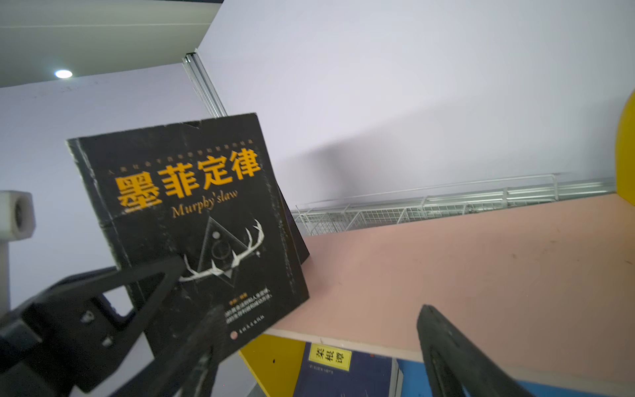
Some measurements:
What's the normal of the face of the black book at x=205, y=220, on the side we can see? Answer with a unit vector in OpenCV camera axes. [0.53, -0.03, -0.84]
